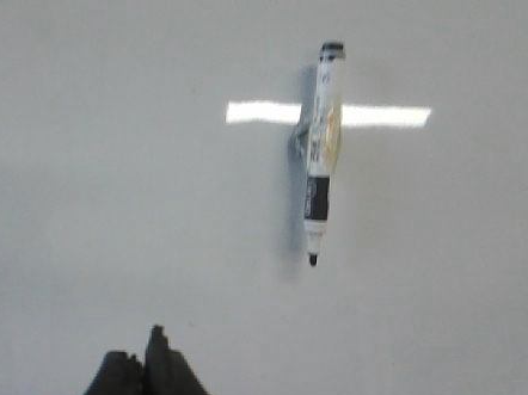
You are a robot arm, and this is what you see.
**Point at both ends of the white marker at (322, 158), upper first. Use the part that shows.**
(335, 42) and (310, 265)

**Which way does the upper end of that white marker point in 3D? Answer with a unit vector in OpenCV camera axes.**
x=0.09, y=-1.00, z=0.03

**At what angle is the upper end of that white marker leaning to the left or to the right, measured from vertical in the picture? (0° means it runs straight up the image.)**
6 degrees to the right

